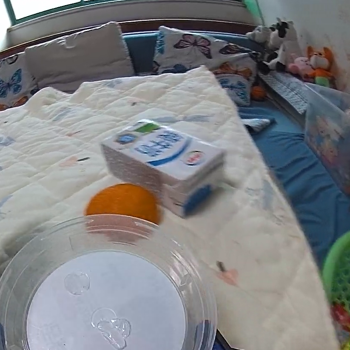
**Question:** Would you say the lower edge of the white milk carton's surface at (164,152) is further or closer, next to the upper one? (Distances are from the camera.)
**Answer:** closer

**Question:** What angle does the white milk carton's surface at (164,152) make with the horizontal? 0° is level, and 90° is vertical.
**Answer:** 3 degrees

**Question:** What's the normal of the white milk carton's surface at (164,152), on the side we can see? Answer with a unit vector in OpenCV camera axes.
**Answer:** x=-0.03, y=-0.79, z=-0.62

